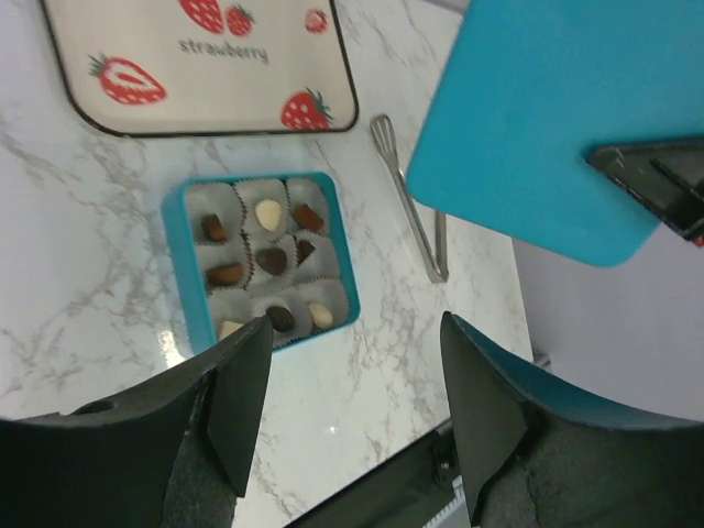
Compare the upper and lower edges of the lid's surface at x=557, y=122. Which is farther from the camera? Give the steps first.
Normal (right, down, forward): [-0.15, 0.50, -0.85]
Result: lower

